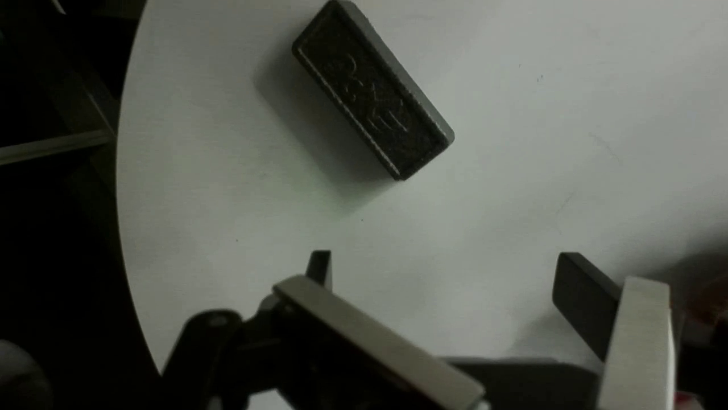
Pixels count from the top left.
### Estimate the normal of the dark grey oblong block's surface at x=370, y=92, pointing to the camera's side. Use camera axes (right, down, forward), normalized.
x=-0.33, y=0.32, z=-0.89

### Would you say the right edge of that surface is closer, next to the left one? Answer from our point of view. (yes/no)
Yes

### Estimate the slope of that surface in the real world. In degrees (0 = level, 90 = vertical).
1°

